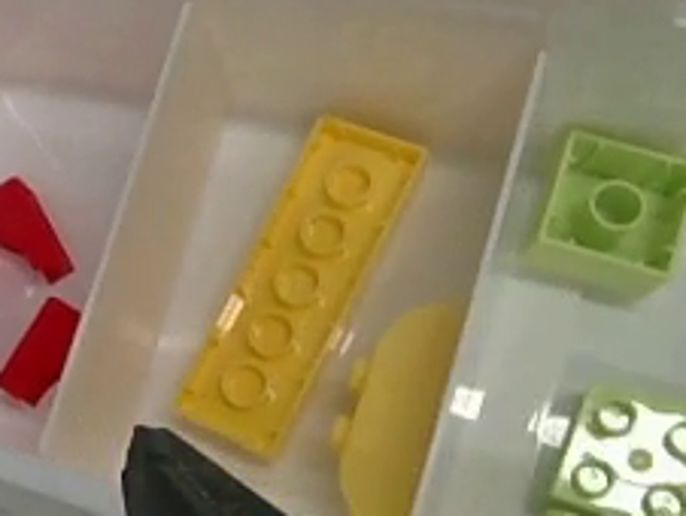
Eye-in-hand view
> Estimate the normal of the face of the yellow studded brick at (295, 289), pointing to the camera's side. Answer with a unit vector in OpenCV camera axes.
[-0.06, -0.32, -0.95]
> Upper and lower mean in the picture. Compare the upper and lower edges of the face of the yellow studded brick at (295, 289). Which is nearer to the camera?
the lower edge
